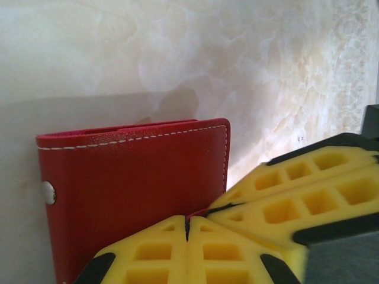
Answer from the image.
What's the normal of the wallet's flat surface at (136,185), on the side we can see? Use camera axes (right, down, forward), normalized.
(0.67, 0.18, -0.72)
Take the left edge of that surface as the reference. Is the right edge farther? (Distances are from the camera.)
Yep
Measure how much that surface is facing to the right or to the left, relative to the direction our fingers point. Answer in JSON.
{"direction": "right", "degrees": 42}
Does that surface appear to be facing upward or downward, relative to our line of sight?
Down
